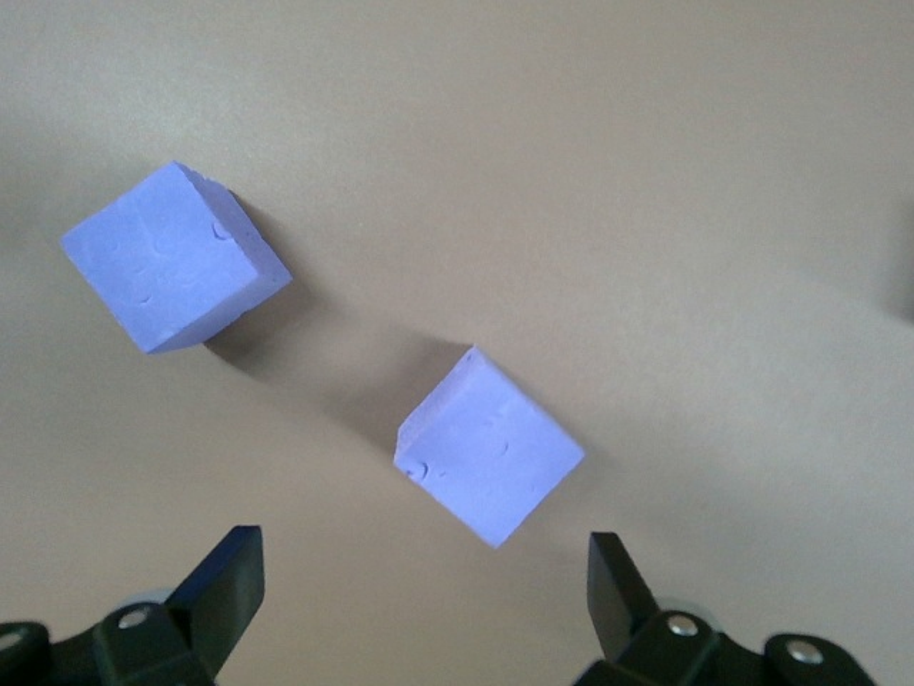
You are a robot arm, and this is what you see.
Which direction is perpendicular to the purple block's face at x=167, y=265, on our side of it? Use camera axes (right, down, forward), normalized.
x=0.05, y=0.11, z=-0.99
